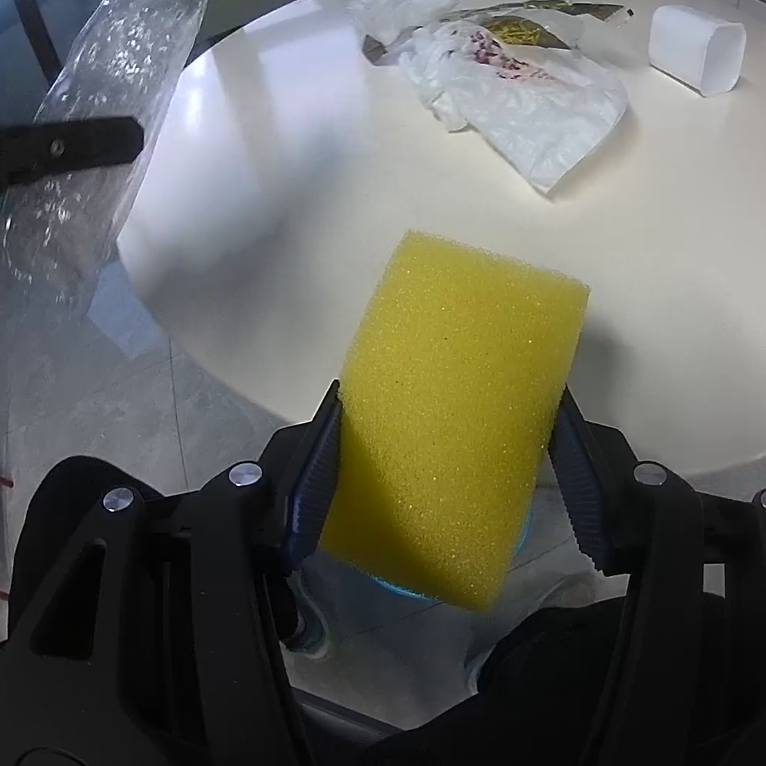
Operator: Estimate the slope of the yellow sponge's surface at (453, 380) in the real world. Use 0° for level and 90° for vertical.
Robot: 12 degrees
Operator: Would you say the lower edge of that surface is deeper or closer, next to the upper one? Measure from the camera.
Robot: closer
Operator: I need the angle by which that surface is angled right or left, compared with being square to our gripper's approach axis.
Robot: left by 6 degrees
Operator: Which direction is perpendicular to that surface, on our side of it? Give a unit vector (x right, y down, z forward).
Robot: x=-0.21, y=-0.24, z=-0.95
